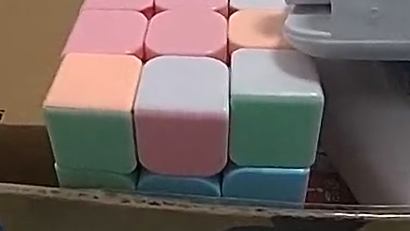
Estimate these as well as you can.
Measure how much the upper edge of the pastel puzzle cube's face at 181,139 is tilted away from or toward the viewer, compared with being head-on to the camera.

36 deg toward

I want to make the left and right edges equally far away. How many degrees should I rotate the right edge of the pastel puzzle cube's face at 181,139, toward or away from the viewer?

turn it 7 deg away from the viewer

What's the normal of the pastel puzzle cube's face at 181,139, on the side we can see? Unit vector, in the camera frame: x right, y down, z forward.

(-0.06, 0.56, -0.83)

